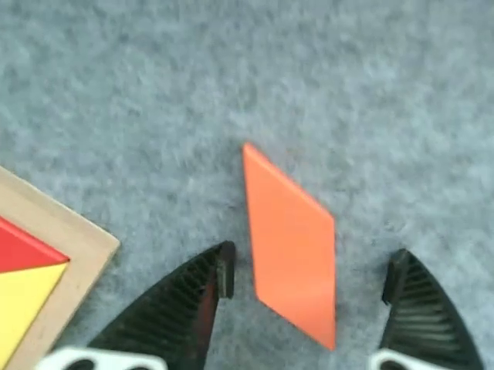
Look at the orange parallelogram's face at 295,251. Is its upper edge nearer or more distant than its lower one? Nearer
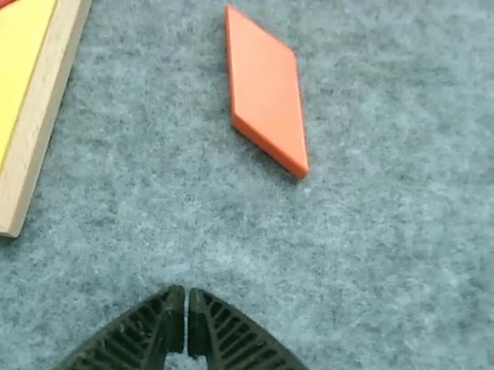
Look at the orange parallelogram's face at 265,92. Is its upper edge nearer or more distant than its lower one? More distant
